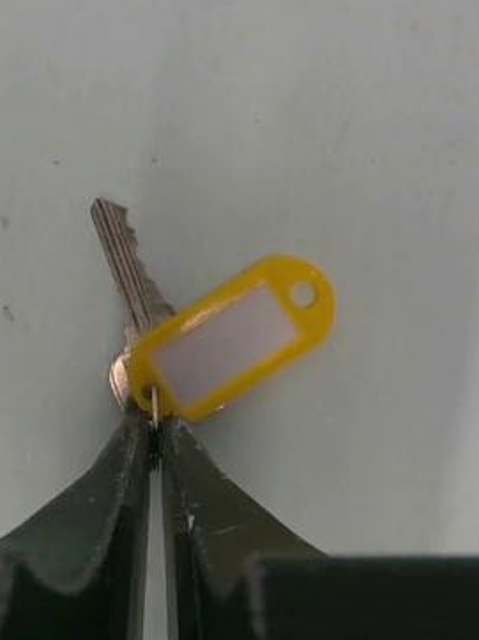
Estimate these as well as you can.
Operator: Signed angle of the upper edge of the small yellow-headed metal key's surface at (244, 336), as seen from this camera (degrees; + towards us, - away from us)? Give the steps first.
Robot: Normal (right, down, forward): [0.07, -0.09, -0.99]
Result: -4
